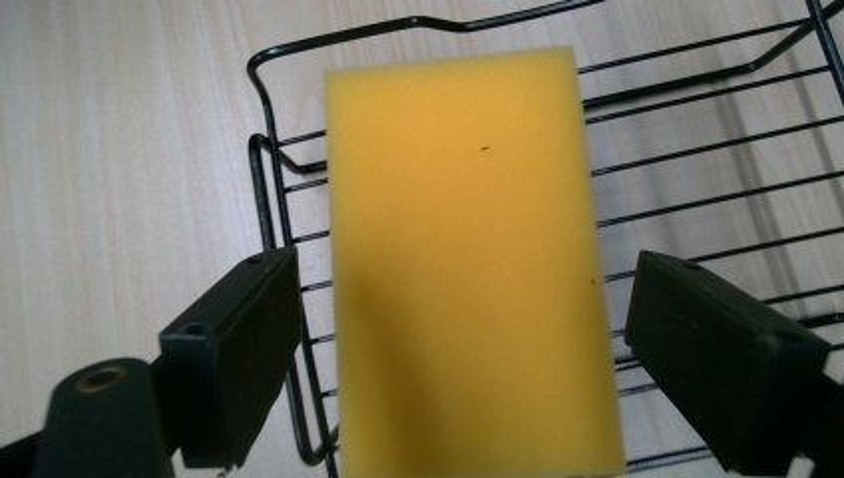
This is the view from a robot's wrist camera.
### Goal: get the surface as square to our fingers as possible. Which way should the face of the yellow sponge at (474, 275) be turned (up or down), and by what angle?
Turn it down by 25°.

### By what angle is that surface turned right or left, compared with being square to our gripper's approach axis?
Left by 6°.

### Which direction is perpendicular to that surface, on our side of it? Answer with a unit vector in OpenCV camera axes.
x=-0.09, y=-0.12, z=-0.99

